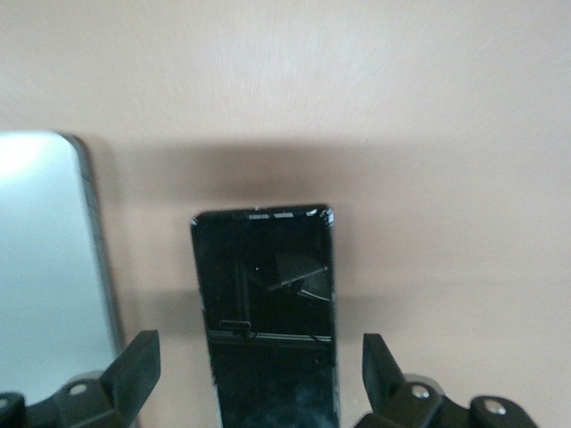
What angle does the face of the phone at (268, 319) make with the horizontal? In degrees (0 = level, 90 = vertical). 2 degrees
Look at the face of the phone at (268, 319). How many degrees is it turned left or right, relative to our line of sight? 7 degrees left
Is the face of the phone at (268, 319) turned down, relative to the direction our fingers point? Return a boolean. true
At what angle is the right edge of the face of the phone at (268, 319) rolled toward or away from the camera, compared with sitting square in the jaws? 4 degrees toward the camera
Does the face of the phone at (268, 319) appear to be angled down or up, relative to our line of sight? down
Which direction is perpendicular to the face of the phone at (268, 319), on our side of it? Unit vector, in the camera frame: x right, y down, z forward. x=-0.06, y=0.27, z=-0.96
